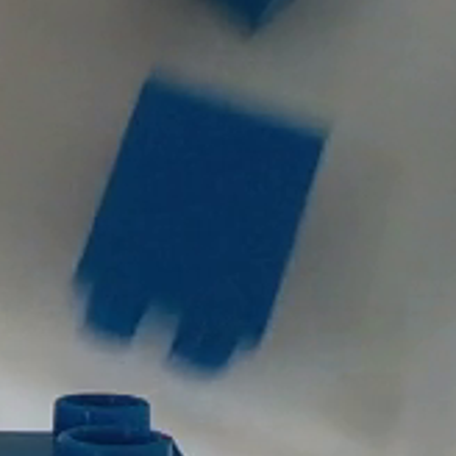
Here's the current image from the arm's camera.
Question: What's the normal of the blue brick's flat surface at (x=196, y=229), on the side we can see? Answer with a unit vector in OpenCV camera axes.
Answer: x=0.09, y=-0.21, z=-0.97

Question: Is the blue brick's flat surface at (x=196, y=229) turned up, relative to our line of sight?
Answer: Yes

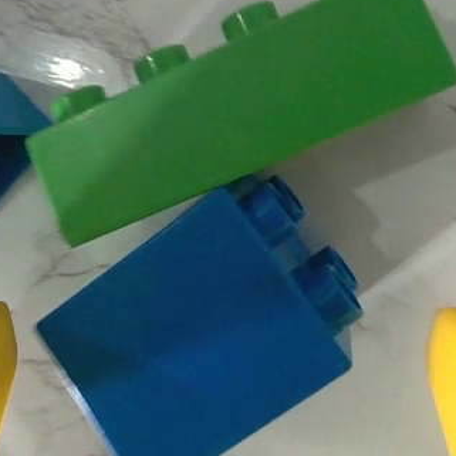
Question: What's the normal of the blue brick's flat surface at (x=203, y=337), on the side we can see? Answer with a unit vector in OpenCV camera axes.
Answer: x=-0.18, y=0.14, z=-0.97

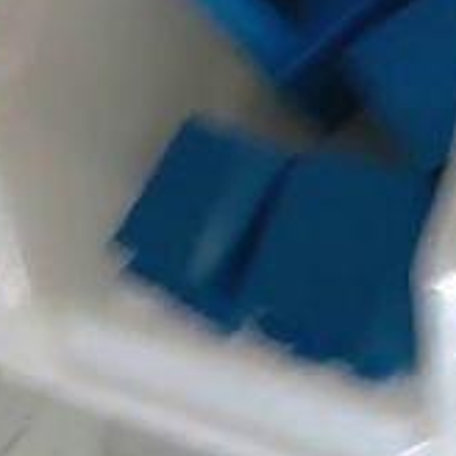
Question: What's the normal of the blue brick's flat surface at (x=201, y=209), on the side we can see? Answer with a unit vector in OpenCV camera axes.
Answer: x=-0.45, y=-0.33, z=-0.83

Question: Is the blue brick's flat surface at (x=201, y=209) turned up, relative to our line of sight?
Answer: Yes

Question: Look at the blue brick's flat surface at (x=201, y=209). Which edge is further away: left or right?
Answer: Left

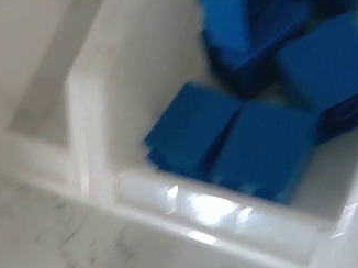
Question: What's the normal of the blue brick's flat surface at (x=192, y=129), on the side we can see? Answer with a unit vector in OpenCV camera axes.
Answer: x=-0.23, y=-0.49, z=-0.84

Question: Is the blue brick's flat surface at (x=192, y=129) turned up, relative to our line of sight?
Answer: Yes

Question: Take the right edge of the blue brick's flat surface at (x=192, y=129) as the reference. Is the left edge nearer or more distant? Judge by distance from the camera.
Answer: More distant

